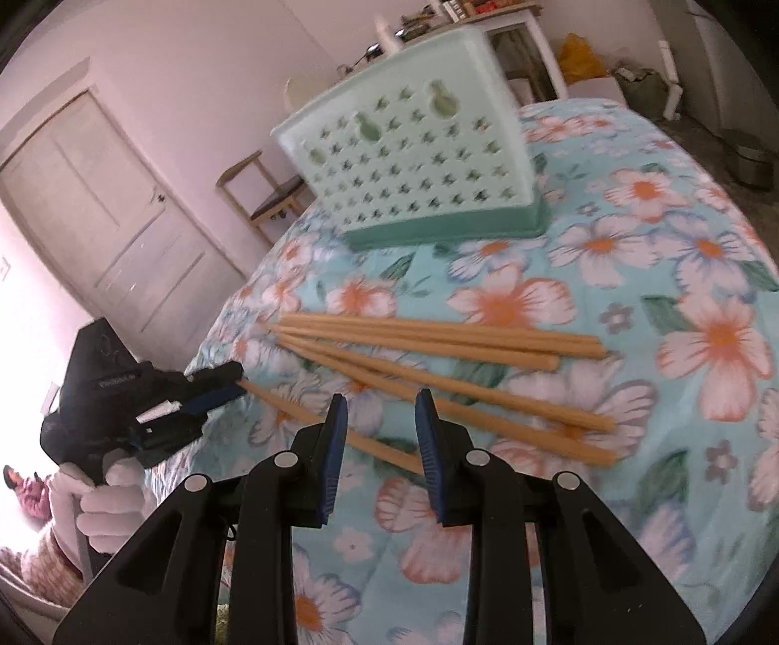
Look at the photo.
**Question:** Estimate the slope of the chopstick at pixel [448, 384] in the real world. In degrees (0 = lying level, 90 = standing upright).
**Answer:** 1°.

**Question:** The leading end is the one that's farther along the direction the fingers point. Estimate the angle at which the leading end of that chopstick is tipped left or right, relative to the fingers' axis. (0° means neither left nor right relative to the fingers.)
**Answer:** Left by 47°.

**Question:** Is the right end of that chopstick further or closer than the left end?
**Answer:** Closer.

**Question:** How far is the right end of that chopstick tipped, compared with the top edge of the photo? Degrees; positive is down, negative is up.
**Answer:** 15

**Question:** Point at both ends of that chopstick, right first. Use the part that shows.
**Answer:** [616, 425] and [279, 334]

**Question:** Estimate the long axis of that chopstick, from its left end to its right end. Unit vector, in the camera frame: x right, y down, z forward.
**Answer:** [0.76, 0.12, -0.64]

